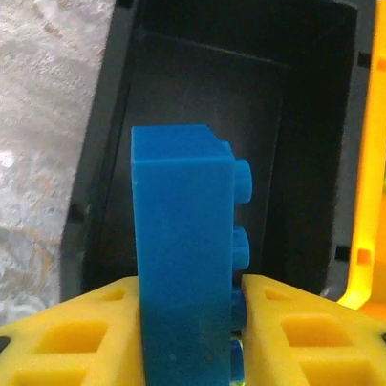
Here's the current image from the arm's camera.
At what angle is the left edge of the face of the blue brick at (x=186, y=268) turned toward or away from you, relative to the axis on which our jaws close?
Toward me by 8°
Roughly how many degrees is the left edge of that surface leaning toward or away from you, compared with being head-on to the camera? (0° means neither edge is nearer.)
Toward me by 8°
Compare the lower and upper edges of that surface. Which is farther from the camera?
The lower edge
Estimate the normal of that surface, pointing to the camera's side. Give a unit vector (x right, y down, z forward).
[0.13, 0.38, -0.91]
